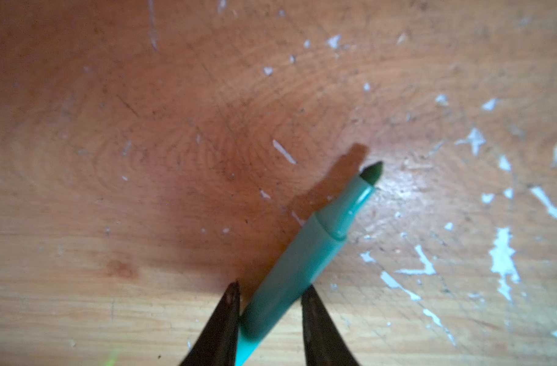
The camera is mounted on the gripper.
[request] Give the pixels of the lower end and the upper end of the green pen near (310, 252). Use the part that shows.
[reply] (228, 355) and (381, 162)
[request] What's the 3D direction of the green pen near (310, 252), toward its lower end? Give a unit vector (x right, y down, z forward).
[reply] [-0.57, 0.79, 0.24]
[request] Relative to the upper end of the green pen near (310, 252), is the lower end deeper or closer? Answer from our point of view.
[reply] Deeper.
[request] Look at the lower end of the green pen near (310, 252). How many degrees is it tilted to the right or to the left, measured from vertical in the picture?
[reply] To the left by 38°.
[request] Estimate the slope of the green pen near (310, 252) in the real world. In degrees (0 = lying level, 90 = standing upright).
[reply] 7°.
